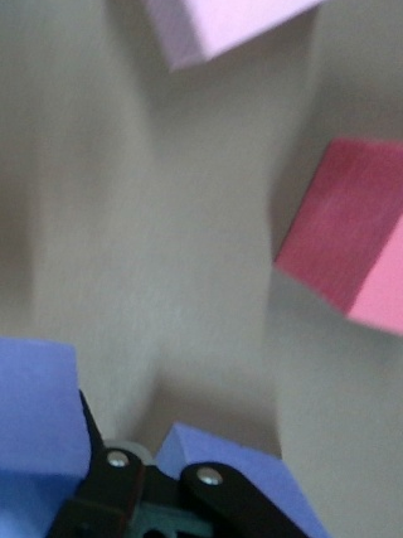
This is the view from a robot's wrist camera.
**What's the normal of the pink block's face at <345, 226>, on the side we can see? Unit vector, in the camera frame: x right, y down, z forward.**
[-0.90, -0.28, -0.34]

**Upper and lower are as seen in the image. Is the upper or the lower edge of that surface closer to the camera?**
lower

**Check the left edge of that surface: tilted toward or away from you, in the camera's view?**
away

